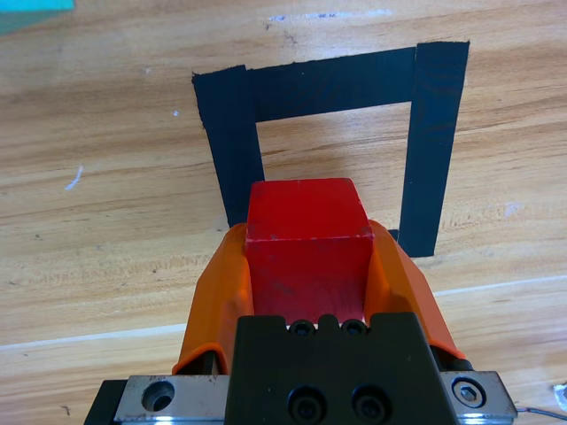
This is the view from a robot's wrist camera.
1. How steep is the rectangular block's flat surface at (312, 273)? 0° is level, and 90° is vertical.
3 degrees
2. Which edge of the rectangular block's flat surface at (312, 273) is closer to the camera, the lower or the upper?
upper
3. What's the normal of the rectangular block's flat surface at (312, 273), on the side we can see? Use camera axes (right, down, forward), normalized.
(0.04, 0.50, -0.87)
